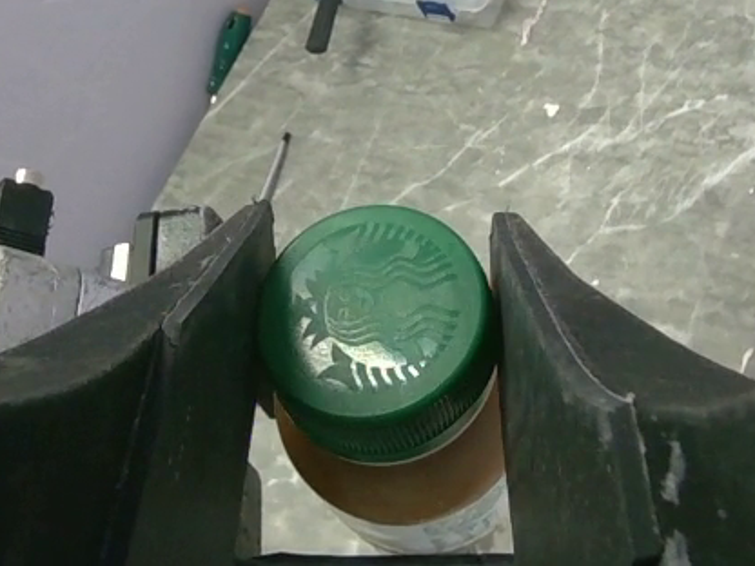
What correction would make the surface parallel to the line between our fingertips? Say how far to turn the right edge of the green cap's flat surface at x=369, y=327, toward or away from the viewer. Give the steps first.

Normal (right, down, forward): (-0.25, -0.44, -0.87)
Line between the fingertips: (1.00, 0.01, -0.05)
Result: turn it 12° away from the viewer

